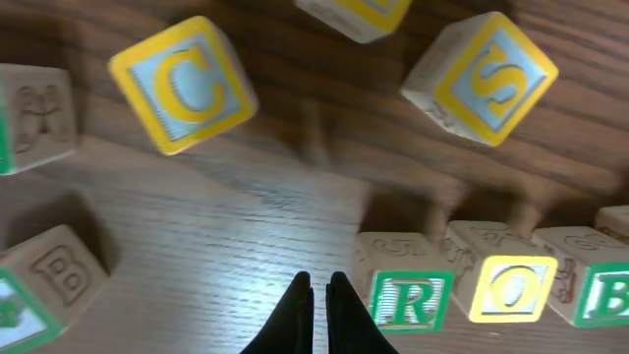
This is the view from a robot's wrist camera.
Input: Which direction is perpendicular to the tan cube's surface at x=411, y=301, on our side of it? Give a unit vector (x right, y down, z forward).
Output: x=0.09, y=0.29, z=-0.95
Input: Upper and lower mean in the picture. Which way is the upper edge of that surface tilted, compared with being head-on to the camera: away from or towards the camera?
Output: Towards
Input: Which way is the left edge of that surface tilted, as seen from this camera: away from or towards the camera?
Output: Towards
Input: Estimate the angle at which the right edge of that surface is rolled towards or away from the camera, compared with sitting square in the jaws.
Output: Away by 6 deg
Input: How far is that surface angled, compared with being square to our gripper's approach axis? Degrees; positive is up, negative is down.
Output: 9
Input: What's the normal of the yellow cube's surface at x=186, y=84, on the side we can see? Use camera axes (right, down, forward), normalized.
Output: x=0.10, y=0.28, z=-0.95
